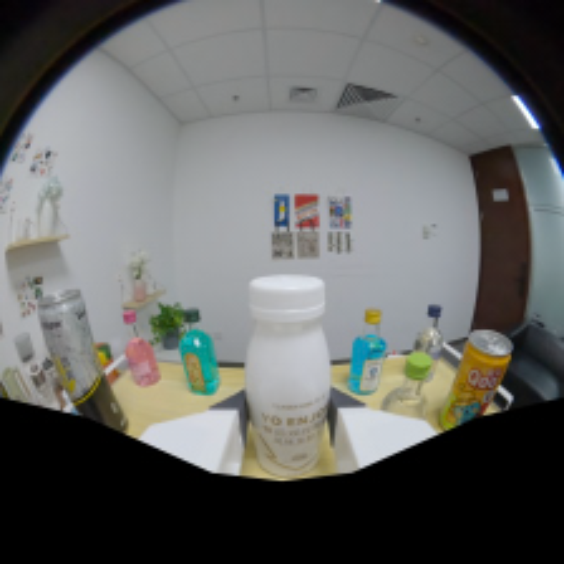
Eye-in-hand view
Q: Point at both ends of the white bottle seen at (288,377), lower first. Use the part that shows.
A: (291,474) and (283,276)
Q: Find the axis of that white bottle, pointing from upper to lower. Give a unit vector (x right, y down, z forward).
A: x=0.04, y=1.00, z=0.08
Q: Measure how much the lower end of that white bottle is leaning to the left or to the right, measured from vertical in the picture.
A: 2° to the right
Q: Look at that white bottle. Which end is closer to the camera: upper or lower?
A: the upper end
